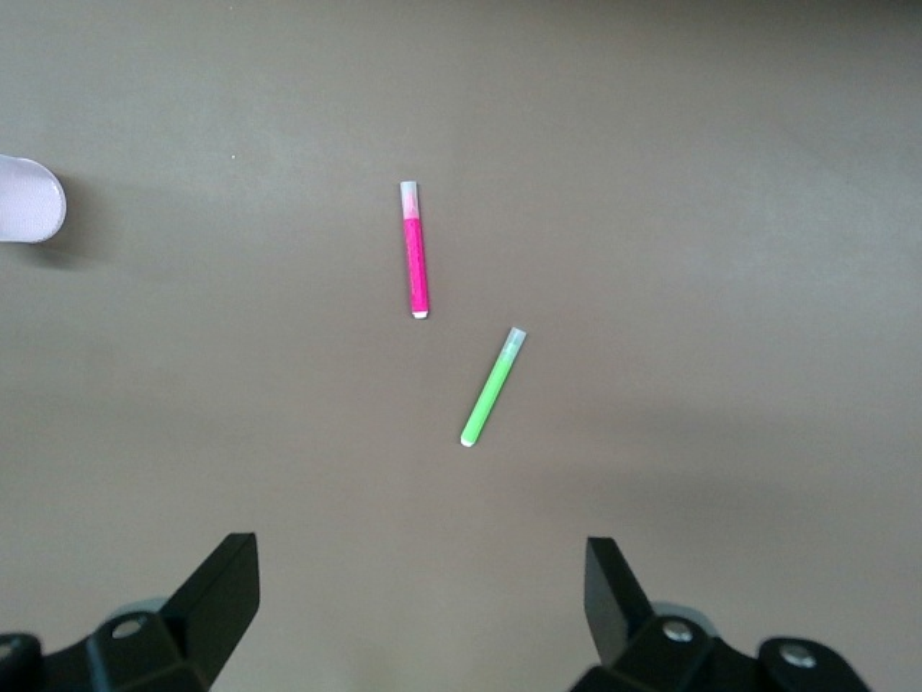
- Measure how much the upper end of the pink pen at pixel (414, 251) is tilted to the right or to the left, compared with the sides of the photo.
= To the left by 6°
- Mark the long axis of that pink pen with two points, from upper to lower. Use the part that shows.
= (408, 181) and (421, 318)
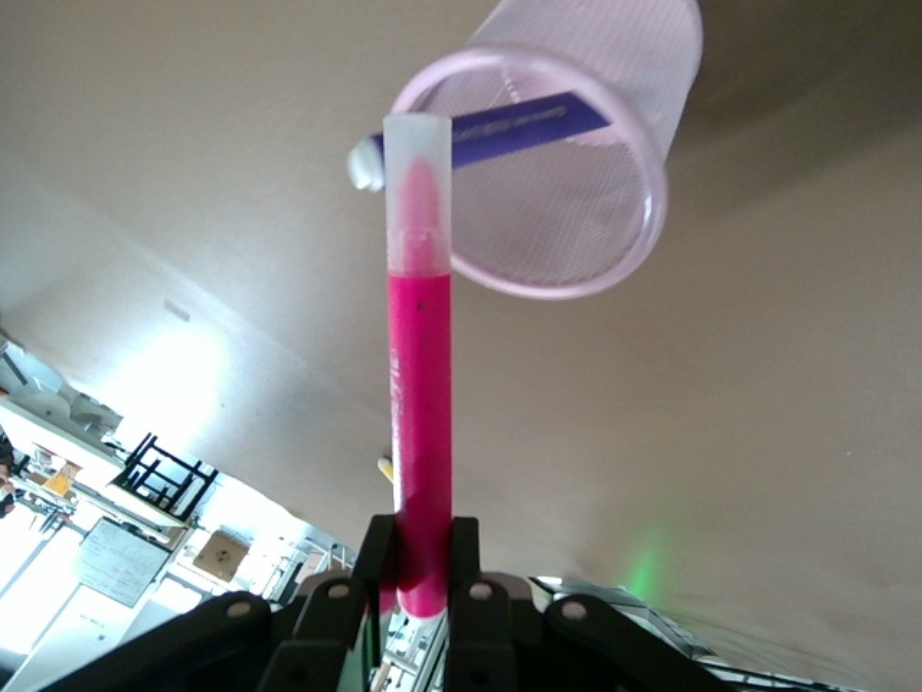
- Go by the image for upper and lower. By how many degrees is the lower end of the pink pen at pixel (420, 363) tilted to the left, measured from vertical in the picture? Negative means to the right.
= -2
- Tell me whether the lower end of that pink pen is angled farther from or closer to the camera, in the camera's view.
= Farther from the camera
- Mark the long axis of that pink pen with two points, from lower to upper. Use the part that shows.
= (427, 617) and (413, 114)
